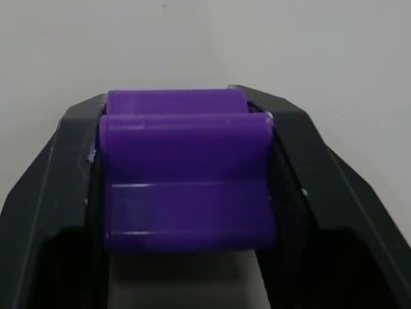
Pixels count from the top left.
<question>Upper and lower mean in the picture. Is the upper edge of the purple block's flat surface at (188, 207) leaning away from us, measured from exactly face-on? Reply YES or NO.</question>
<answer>YES</answer>
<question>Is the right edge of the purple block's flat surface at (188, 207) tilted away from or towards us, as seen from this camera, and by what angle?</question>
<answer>5 degrees away</answer>
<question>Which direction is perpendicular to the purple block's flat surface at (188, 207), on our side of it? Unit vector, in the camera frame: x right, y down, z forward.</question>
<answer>[0.12, -0.41, -0.91]</answer>
